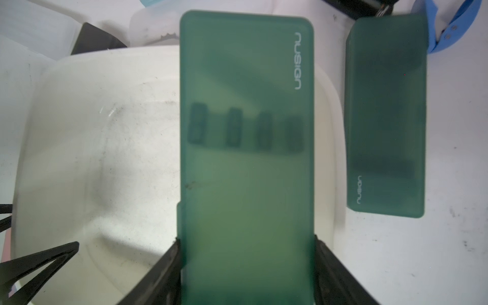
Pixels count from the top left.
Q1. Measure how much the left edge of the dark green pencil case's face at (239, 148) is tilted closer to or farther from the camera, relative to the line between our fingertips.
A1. 3° closer

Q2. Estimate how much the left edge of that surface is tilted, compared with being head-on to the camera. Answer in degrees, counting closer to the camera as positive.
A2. 1

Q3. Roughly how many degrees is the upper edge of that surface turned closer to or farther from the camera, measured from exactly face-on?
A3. 4° farther

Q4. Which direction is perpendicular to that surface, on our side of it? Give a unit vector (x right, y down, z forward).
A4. (0.04, -0.05, -1.00)

